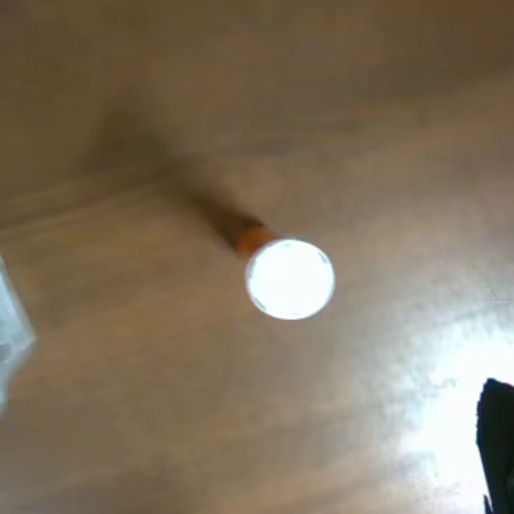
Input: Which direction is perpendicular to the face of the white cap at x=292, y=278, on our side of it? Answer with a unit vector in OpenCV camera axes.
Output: (0.08, 0.13, -0.99)
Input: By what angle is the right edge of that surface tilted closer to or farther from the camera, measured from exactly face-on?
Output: Farther by 9°.
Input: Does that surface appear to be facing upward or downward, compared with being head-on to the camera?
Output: Down.
